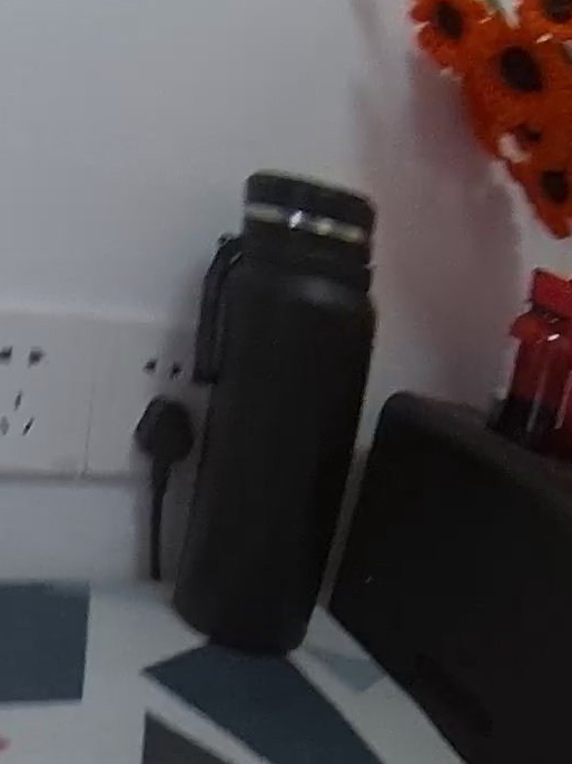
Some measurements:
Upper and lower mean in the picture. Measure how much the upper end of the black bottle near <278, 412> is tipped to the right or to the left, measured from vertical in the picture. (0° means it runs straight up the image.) 6° to the right
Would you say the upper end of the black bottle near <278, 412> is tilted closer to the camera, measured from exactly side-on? yes
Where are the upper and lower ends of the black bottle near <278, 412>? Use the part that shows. <289, 175> and <241, 648>
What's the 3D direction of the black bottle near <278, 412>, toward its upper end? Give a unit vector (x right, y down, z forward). [0.14, -0.98, -0.14]
